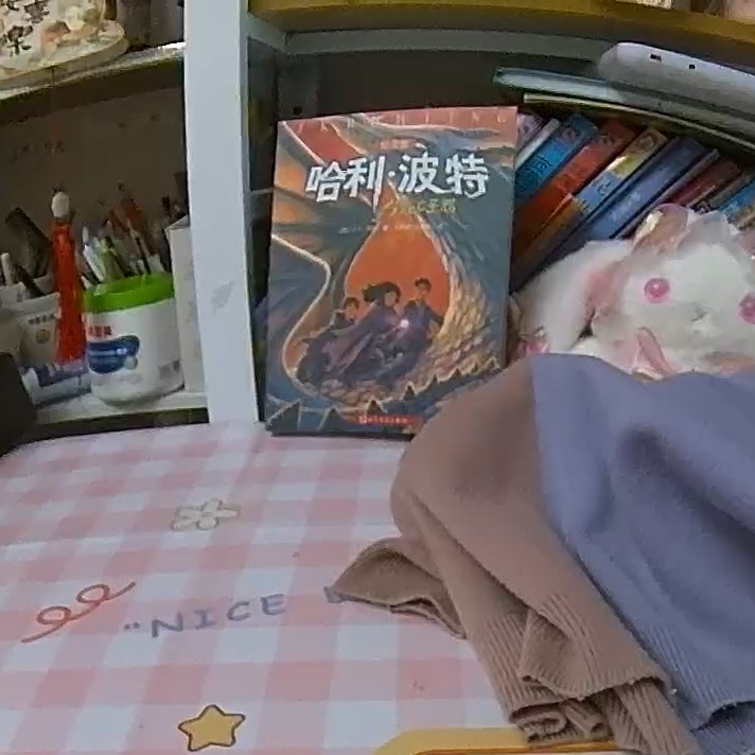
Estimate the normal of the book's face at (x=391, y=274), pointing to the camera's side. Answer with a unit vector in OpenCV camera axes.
(-0.33, 0.02, -0.95)
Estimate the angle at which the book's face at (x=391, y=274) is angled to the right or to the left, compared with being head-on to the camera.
18° left
